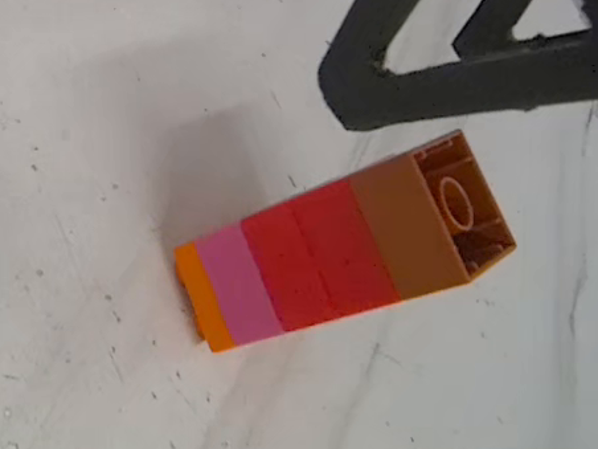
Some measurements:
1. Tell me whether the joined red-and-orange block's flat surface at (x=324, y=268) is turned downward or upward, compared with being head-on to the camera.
down
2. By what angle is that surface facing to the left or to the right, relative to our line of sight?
left by 31 degrees
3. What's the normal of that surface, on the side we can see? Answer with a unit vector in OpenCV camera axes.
[-0.50, 0.30, -0.81]
